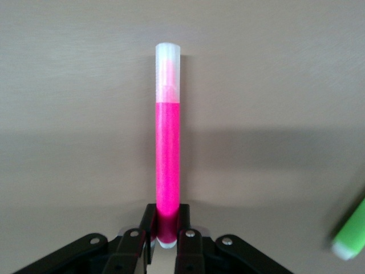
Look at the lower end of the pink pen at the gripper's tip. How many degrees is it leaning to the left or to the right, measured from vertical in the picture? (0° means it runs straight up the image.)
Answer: 0°
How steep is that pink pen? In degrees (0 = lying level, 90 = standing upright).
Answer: 3°
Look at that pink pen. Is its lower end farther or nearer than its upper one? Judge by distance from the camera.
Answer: Farther
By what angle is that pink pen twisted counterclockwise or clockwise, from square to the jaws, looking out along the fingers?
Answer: 1° CW
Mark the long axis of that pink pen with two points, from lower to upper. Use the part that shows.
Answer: (168,248) and (168,43)
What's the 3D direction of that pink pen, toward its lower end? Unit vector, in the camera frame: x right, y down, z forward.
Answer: [-0.01, 0.99, 0.11]
